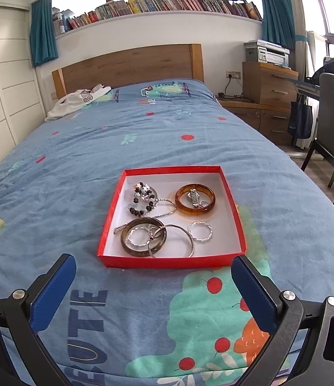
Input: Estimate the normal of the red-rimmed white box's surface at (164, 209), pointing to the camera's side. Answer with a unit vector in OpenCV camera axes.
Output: x=-0.06, y=-0.75, z=-0.66
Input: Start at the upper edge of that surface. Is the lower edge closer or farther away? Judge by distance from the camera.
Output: Closer
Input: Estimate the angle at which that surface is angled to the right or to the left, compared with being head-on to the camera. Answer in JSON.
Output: {"direction": "left", "degrees": 6}
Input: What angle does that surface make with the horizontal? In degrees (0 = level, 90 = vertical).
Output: 1 deg
